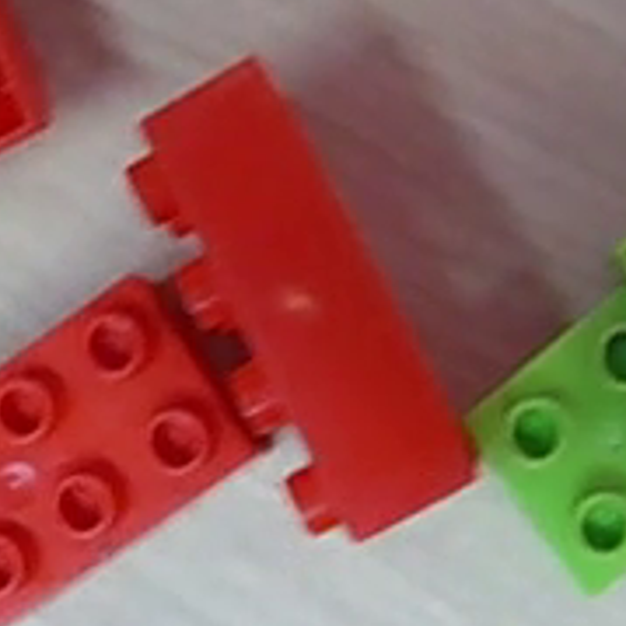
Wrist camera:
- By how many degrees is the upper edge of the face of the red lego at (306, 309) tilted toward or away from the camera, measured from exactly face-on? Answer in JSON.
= {"direction": "away", "degrees": 4}
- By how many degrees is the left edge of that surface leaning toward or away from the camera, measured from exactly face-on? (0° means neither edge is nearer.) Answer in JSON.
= {"direction": "away", "degrees": 6}
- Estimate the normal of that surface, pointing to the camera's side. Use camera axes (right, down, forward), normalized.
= (-0.10, -0.07, -0.99)
